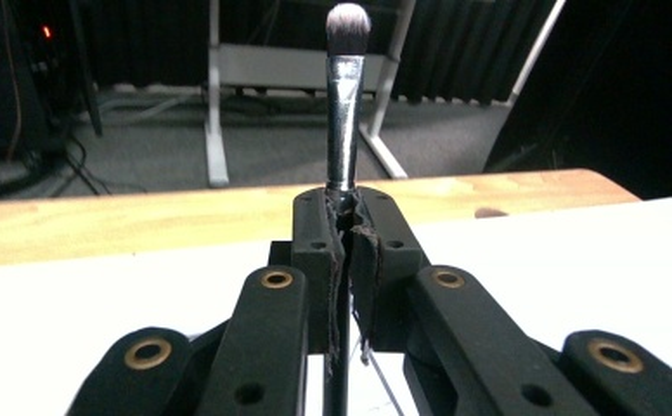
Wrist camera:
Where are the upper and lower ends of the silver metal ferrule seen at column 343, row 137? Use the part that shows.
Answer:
column 345, row 56 and column 341, row 212
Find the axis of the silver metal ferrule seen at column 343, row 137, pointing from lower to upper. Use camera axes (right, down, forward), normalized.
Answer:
x=0.02, y=-0.99, z=-0.13
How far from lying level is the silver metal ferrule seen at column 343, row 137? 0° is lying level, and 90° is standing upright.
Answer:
62 deg.
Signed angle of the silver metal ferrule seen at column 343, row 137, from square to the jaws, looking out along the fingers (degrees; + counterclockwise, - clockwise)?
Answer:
-1
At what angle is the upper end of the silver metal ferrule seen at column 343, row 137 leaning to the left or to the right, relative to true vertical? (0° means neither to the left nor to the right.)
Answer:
To the left by 11 deg.
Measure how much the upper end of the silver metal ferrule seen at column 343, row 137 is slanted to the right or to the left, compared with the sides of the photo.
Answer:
To the right by 1 deg.
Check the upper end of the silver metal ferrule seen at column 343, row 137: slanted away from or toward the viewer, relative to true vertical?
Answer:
Away from the viewer.
